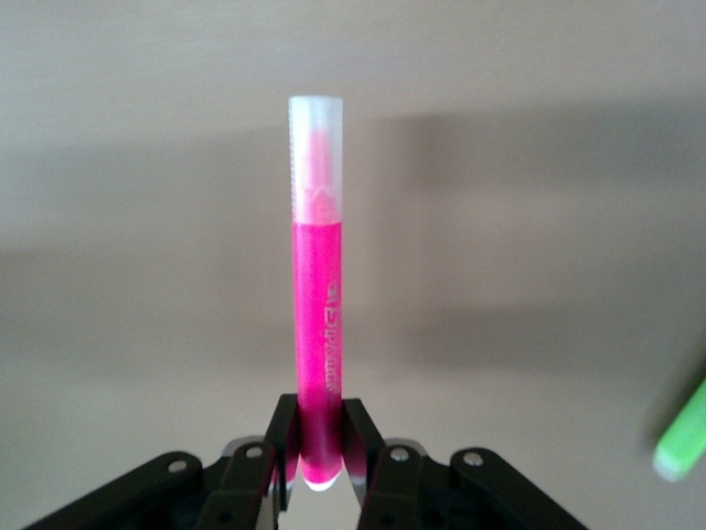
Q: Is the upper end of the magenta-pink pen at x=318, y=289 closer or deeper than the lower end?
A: Closer
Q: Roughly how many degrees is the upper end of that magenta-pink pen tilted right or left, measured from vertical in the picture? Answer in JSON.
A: {"direction": "left", "degrees": 1}
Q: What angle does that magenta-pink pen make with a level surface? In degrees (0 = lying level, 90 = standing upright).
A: 8 degrees
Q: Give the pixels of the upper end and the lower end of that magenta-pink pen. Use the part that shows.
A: x=315, y=96 and x=322, y=490
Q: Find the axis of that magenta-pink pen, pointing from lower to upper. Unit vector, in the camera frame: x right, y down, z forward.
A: [0.01, -0.96, -0.28]
